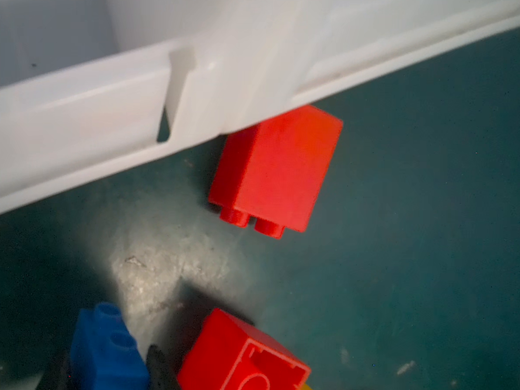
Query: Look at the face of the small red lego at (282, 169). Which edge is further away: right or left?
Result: Right
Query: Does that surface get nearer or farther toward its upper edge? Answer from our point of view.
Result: Nearer
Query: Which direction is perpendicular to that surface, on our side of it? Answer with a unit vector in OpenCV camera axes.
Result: [0.62, 0.21, -0.75]
